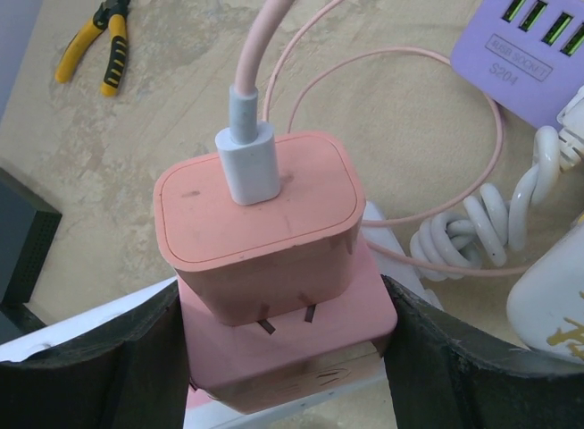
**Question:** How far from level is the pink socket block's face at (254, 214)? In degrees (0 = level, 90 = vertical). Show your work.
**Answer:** Normal (right, down, forward): x=-0.06, y=-0.45, z=-0.89
Up: x=-0.48, y=-0.16, z=-0.86
Result: 30 degrees.

